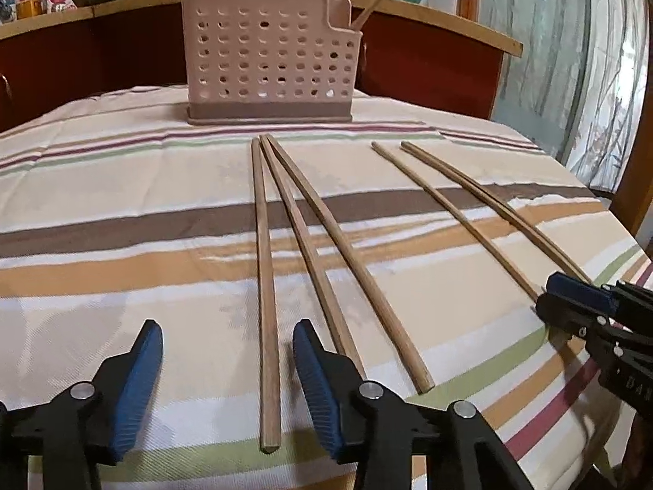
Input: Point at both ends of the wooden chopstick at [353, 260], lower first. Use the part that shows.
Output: [427, 391] and [266, 134]
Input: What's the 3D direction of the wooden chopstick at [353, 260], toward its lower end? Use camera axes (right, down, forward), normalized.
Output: x=0.40, y=0.65, z=-0.64
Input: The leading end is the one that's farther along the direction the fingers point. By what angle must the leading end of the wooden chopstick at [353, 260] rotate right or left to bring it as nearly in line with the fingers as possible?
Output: Turn it right by 12 degrees
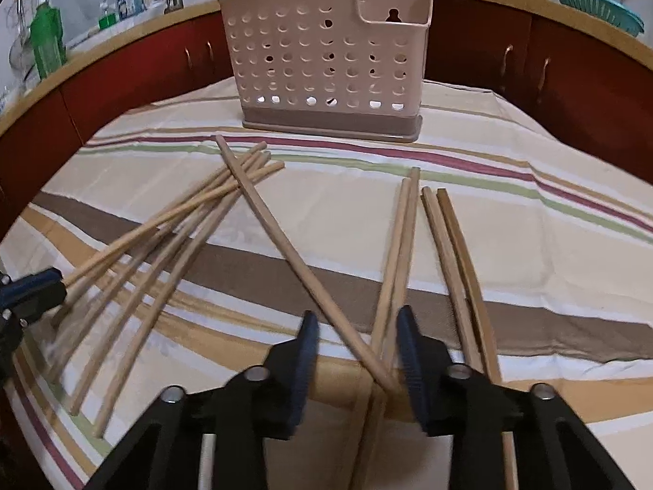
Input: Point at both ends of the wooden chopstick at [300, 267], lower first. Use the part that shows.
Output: [394, 392] and [216, 136]
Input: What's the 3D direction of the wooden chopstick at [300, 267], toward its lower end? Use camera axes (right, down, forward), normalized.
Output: x=0.52, y=0.62, z=-0.59
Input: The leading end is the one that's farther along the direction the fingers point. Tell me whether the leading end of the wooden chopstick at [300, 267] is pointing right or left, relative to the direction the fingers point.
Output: Left
